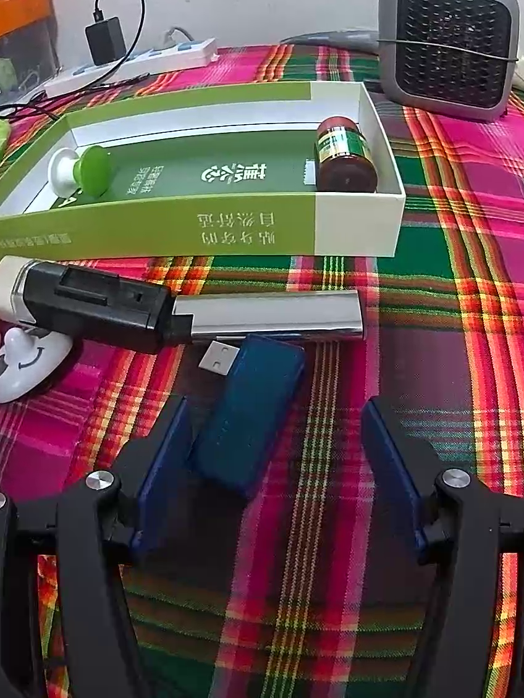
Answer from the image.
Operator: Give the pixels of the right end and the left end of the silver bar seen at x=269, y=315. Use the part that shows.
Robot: x=362, y=313 and x=175, y=318
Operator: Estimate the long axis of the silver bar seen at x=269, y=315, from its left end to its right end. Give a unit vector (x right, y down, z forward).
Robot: [1.00, -0.02, -0.10]
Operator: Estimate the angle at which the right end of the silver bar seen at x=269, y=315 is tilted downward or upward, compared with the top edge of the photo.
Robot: 2 deg up.
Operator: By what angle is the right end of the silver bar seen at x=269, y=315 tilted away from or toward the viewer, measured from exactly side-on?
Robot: 5 deg toward.
